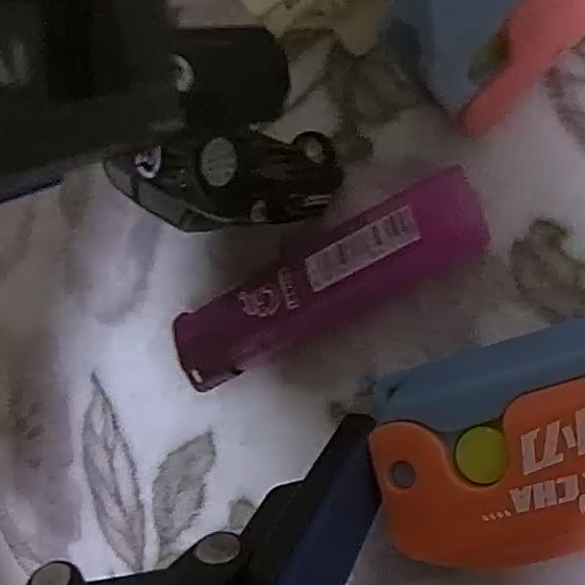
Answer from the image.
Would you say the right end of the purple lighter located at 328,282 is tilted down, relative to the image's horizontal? nope
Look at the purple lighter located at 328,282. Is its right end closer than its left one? yep
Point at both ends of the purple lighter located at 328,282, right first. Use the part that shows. 480,203 and 180,364
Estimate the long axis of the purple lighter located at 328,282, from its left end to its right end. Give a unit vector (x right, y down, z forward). (0.81, -0.43, -0.40)
